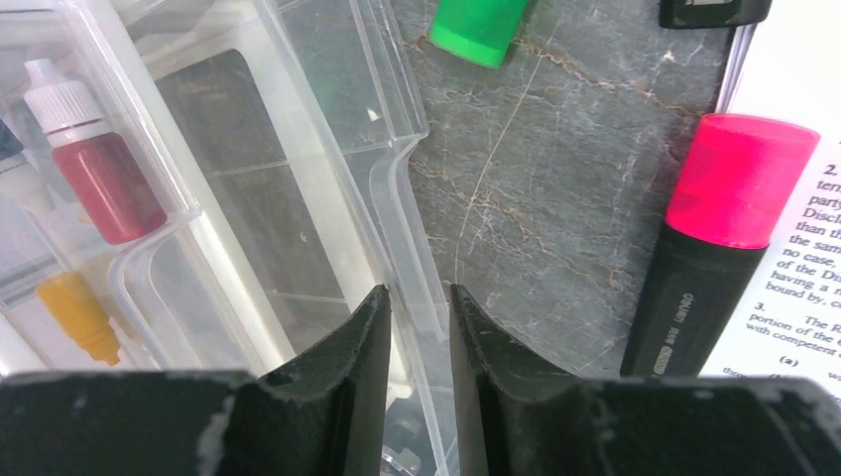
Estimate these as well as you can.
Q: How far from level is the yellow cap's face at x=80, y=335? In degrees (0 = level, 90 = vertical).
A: 71 degrees.
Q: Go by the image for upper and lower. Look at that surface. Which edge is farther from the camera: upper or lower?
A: The lower edge.
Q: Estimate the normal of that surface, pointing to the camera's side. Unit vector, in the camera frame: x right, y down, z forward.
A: x=0.63, y=0.19, z=-0.75
